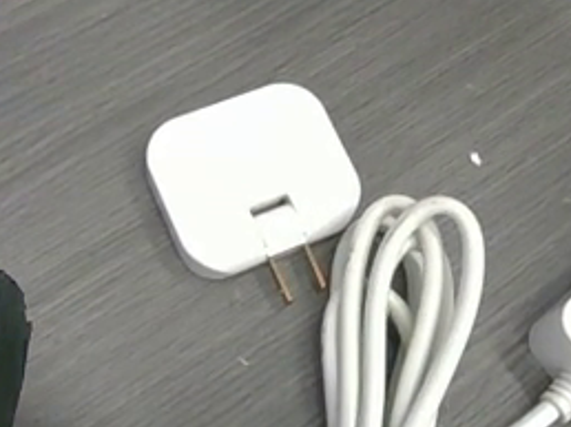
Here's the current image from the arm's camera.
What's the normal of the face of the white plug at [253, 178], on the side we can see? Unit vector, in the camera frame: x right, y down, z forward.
x=0.11, y=-0.31, z=-0.94
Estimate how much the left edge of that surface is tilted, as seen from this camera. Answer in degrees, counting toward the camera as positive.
5
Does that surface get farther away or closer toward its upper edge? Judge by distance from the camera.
Farther away
